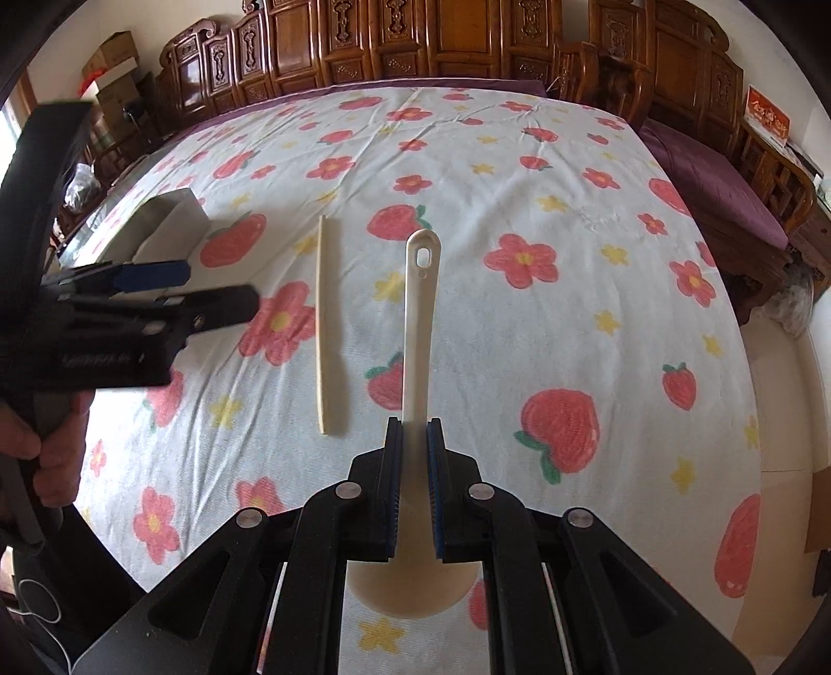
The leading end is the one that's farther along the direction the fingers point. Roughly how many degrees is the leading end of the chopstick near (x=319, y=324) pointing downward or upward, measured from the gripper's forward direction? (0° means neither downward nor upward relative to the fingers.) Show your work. Ends: upper (x=322, y=215); lower (x=324, y=434)
Axis, lower to upper (right, down, forward): [-0.17, -0.84, 0.51]
Fingers: [-0.01, -0.22, 0.98]
Result: 46 deg up
